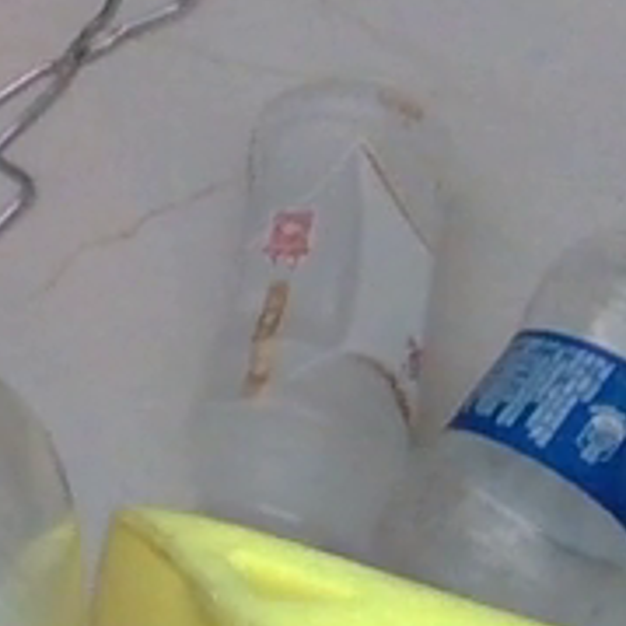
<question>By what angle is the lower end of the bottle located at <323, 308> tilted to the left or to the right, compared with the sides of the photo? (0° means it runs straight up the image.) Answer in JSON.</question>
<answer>{"direction": "left", "degrees": 8}</answer>
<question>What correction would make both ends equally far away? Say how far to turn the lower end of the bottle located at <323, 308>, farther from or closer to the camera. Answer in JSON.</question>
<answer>{"turn": "farther", "degrees": 28}</answer>
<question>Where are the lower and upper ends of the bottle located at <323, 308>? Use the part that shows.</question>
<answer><288, 539> and <356, 82></answer>
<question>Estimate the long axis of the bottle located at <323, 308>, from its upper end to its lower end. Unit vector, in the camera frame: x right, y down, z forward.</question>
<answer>x=-0.15, y=0.88, z=-0.45</answer>
